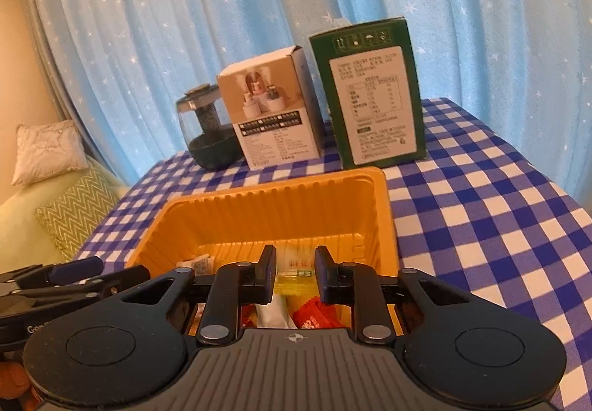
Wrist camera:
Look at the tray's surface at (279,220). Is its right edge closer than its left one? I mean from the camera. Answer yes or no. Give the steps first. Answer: Normal (right, down, forward): (-0.22, 0.46, -0.86)
Result: yes
